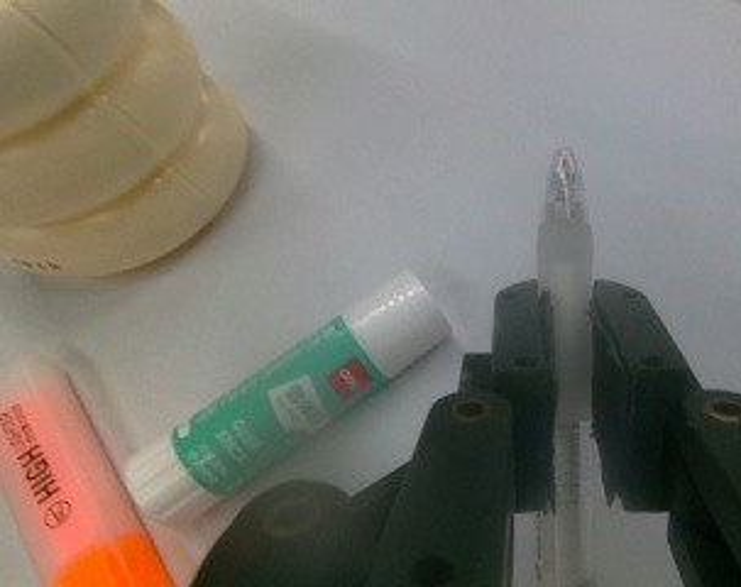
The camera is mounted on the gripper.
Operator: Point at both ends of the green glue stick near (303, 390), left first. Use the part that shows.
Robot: (139, 506) and (432, 299)
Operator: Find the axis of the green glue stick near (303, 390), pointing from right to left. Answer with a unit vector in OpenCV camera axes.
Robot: (-0.82, 0.58, -0.01)
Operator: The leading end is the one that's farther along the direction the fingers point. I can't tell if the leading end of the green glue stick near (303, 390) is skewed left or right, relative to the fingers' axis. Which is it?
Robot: Right.
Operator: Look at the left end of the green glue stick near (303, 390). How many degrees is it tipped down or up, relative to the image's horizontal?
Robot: Down by 35 deg.
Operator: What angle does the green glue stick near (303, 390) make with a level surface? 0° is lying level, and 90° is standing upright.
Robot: 0 deg.
